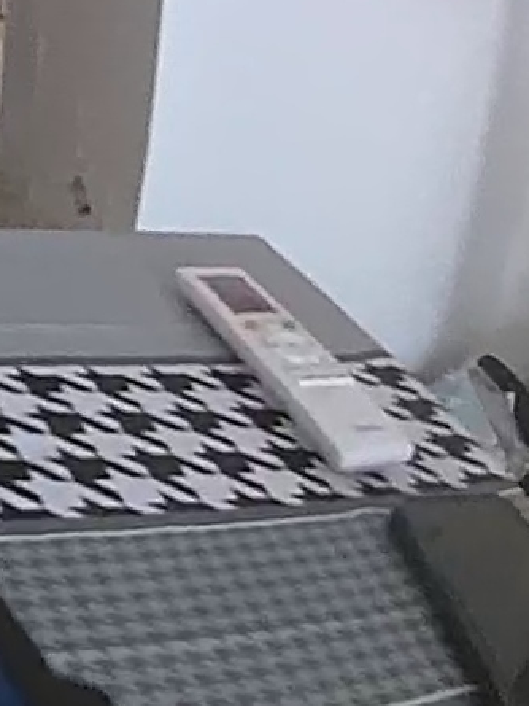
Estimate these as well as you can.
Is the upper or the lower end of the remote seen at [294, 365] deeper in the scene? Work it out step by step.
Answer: Ends: upper [187, 259]; lower [394, 477]
Axis, lower to upper (right, down, forward): (-0.51, -0.49, 0.71)
Result: The upper end.
